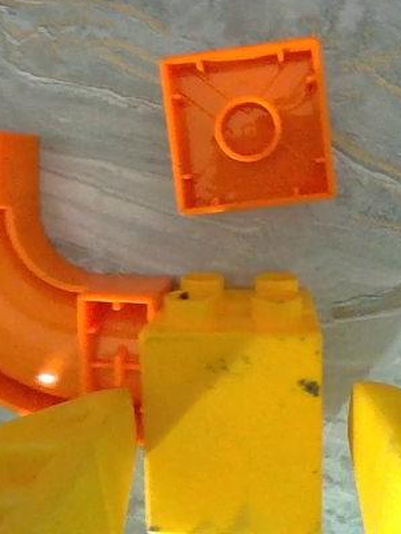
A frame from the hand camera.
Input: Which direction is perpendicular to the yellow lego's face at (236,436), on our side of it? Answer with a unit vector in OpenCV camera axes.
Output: x=-0.16, y=0.21, z=-0.96
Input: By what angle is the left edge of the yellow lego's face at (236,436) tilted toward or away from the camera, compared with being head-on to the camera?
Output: 6 deg away from the camera.
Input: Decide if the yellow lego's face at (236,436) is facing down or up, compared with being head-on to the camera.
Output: Down.
